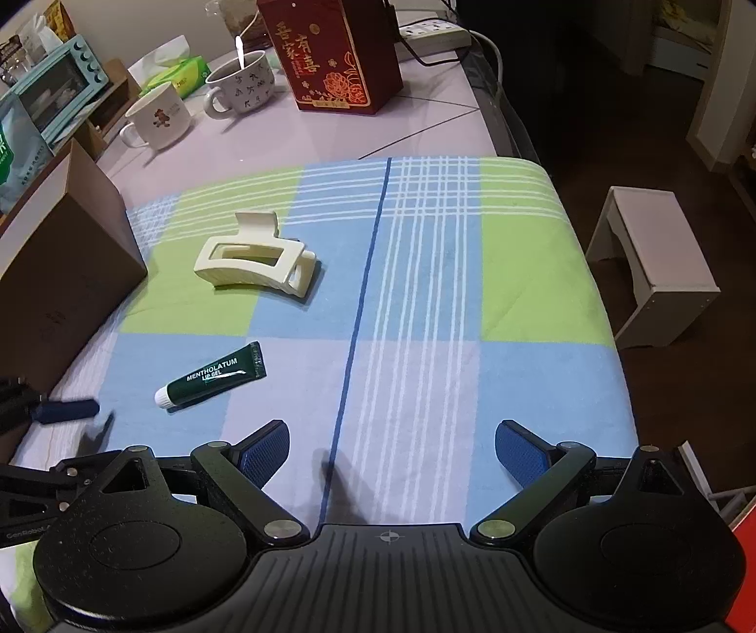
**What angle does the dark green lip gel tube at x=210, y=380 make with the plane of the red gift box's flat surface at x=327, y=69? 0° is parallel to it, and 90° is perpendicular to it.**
55°

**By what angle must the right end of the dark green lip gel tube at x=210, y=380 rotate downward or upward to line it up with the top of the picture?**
Turn it down by 25°

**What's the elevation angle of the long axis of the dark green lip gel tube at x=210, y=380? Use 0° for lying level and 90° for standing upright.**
7°

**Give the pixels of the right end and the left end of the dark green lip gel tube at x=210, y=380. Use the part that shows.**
x=264, y=355 and x=157, y=405

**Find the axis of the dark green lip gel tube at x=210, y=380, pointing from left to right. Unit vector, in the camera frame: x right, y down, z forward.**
x=0.91, y=-0.39, z=0.14

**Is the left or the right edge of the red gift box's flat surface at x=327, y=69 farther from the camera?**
Left

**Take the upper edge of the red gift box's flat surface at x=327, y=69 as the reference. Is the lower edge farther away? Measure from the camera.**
Yes

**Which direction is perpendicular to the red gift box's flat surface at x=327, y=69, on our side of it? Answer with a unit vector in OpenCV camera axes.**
x=-0.50, y=0.81, z=-0.31

